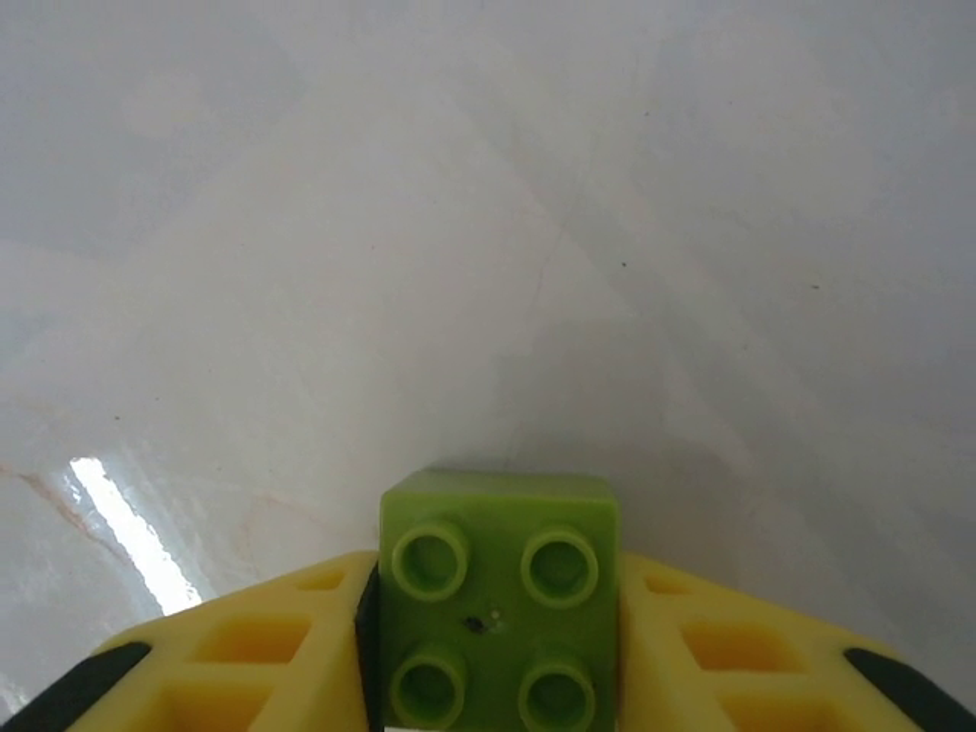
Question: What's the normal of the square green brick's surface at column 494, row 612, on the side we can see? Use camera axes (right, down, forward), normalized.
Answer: x=-0.06, y=-0.02, z=-1.00

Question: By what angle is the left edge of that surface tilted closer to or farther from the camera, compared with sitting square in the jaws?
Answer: farther by 3°

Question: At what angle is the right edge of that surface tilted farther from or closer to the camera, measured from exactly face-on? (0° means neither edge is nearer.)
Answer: closer by 3°

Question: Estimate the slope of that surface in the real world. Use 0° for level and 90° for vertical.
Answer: 5°

